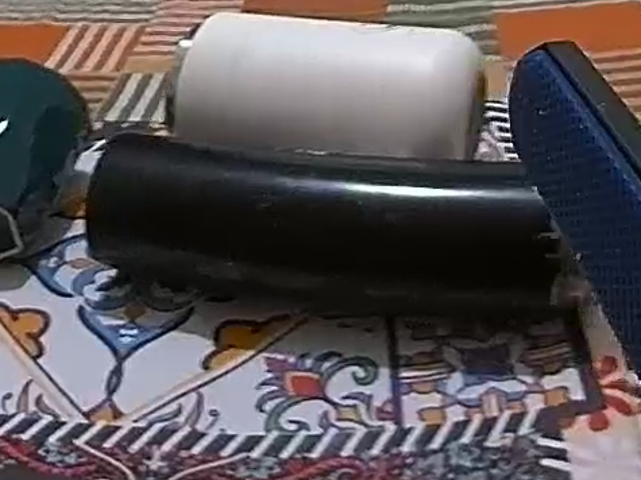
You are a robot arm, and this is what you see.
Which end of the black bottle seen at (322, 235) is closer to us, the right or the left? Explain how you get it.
Ends: left (81, 198); right (565, 250)
Axis, right to left (right, down, forward): [-0.97, -0.13, 0.22]
Result: right
